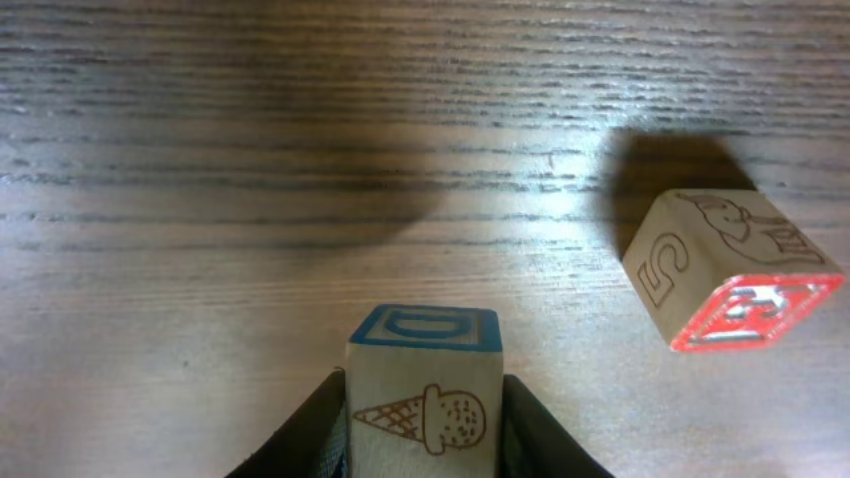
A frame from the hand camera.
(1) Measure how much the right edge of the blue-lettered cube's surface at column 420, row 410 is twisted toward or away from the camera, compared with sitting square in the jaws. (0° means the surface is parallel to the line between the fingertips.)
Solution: Toward by 5°
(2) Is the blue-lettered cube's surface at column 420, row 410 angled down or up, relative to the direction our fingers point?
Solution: Up
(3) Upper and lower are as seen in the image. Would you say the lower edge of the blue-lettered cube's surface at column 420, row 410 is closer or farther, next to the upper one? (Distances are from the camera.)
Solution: Farther
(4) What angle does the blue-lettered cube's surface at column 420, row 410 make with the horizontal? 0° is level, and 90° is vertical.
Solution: 39°
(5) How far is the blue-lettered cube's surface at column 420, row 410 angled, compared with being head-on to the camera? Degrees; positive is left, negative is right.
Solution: 6
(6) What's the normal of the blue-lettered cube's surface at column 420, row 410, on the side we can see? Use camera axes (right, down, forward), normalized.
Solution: (-0.08, 0.10, -0.99)
